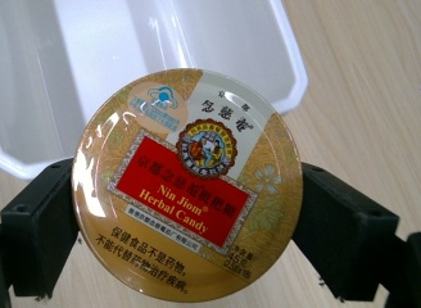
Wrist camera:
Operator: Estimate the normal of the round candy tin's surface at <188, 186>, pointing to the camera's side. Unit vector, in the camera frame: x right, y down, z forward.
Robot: (0.24, -0.04, -0.97)
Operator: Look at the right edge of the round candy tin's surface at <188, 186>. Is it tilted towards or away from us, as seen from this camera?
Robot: Away
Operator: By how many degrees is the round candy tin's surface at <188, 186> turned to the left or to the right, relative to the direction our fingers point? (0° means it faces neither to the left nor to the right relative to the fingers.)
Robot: Right by 2°
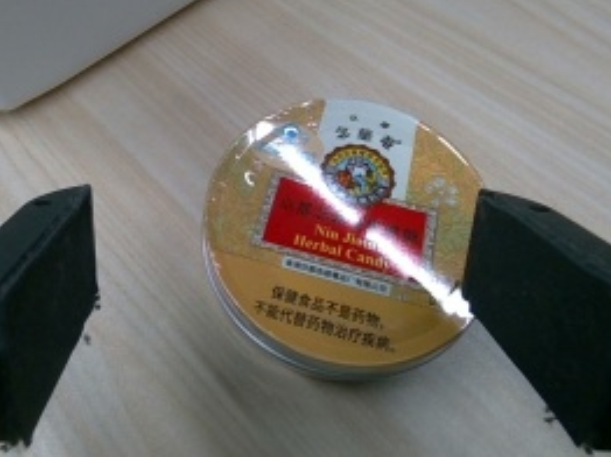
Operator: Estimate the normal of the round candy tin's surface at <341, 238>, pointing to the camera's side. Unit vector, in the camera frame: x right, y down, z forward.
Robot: (0.11, -0.40, -0.91)
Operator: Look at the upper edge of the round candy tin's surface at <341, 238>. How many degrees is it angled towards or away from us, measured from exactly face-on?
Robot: Away by 23°
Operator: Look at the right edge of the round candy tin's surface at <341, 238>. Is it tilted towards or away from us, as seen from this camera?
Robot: Away
